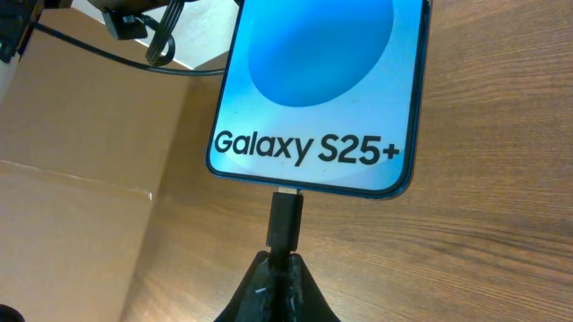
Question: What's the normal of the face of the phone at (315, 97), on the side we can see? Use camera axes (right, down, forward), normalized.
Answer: x=-0.43, y=-0.23, z=-0.87

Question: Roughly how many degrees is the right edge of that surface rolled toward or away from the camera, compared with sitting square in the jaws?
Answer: Toward the camera by 26°

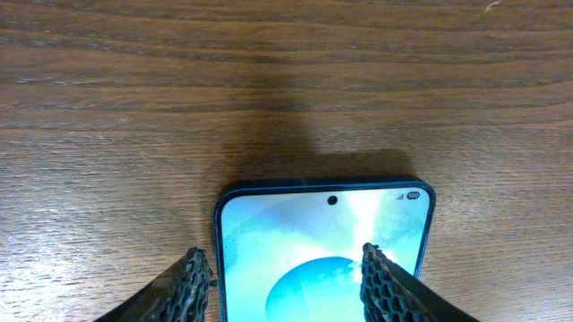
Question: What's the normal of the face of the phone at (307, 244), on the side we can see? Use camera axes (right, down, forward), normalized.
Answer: x=0.14, y=0.33, z=-0.93

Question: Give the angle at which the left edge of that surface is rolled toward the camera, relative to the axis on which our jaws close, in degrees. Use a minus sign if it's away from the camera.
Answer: 8

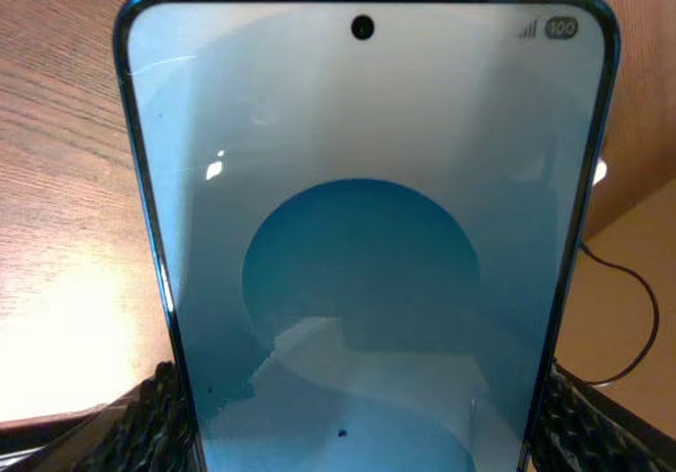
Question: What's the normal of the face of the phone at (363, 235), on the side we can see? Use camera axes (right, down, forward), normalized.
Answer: x=-0.09, y=0.37, z=-0.92

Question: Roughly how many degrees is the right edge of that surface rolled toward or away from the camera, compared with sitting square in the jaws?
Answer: Toward the camera by 2°

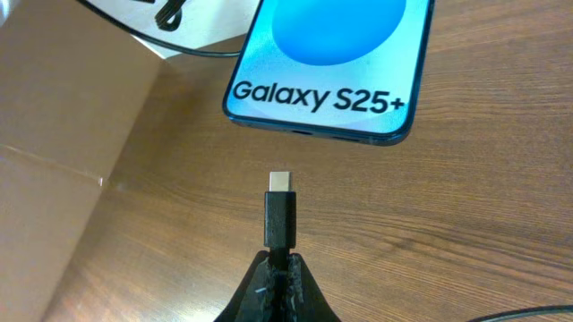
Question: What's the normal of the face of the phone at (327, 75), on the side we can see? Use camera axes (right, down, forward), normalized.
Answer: x=-0.31, y=-0.31, z=-0.90

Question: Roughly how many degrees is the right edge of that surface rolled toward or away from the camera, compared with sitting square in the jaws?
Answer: Toward the camera by 18°

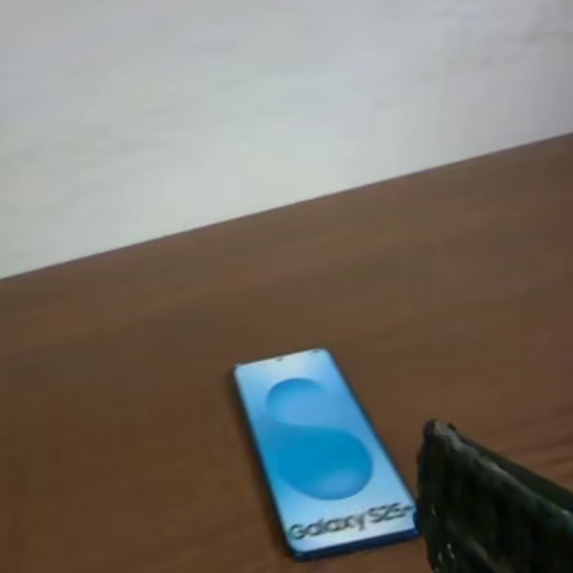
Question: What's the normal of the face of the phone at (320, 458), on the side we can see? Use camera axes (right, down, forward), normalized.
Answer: x=-0.09, y=-0.83, z=-0.55

